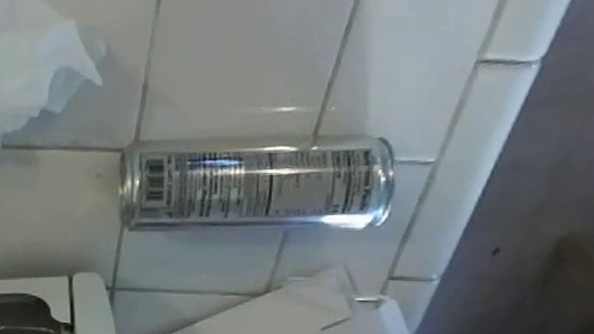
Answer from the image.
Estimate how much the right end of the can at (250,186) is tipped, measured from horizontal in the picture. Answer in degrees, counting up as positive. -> 2
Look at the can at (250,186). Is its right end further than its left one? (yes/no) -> Yes
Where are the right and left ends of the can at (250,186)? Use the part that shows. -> (394,181) and (121,191)
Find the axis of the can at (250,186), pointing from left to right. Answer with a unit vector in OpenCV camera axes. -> (0.93, 0.01, 0.38)
